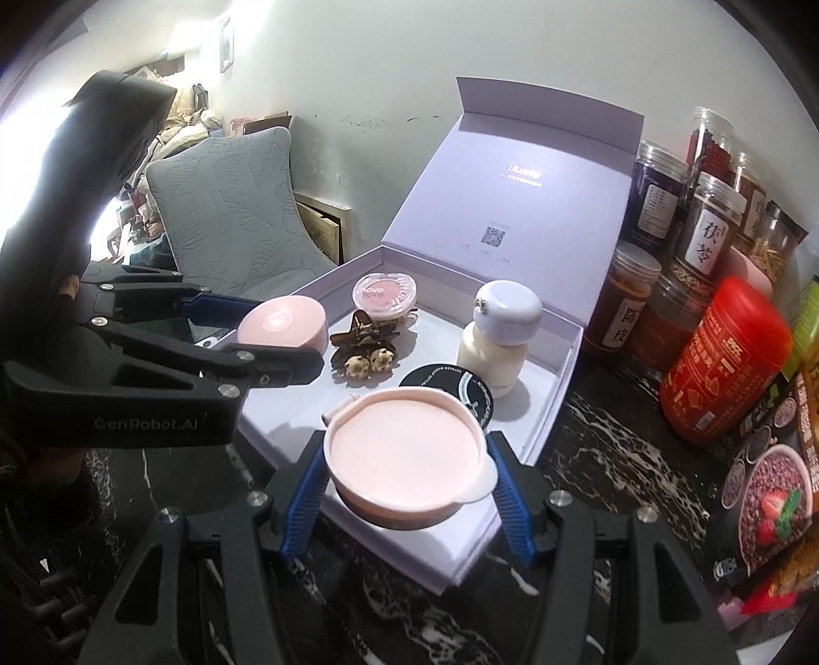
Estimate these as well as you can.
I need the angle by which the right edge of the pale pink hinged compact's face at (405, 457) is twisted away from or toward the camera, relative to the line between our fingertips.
2° away
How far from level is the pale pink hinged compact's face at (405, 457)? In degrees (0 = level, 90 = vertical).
8°
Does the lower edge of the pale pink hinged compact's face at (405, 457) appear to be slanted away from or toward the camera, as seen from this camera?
toward
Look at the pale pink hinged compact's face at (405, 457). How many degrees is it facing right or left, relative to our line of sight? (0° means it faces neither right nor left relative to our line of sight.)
2° right
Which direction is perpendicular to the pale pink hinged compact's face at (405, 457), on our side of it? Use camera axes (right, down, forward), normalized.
(0.04, -0.83, -0.55)
